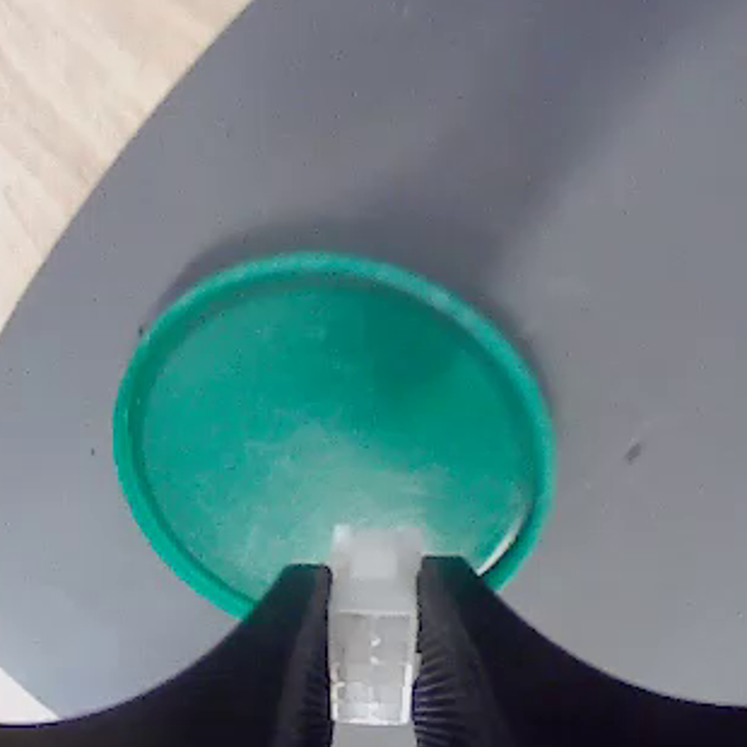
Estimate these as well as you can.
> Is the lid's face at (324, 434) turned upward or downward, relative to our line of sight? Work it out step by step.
Normal (right, down, forward): (-0.09, 0.21, -0.97)
Result: downward
